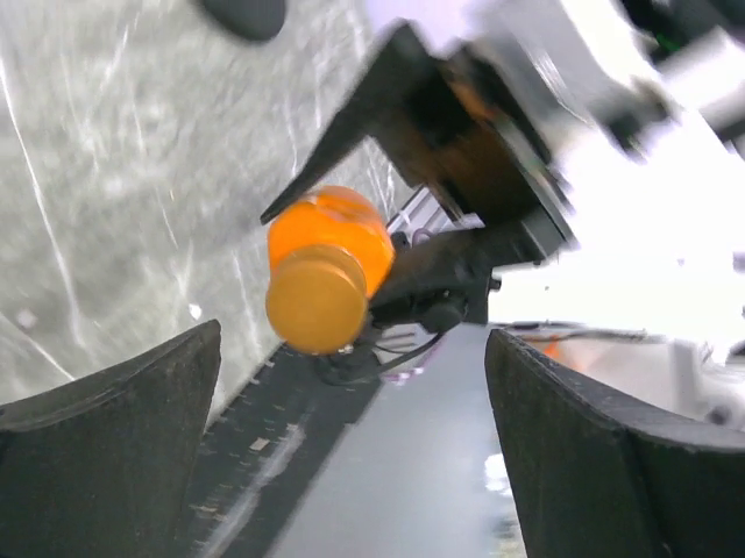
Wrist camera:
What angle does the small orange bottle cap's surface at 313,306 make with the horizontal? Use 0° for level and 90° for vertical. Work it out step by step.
Normal (right, down, forward): x=0.01, y=0.36, z=-0.93
Up: x=0.79, y=-0.13, z=-0.60
Result: 59°
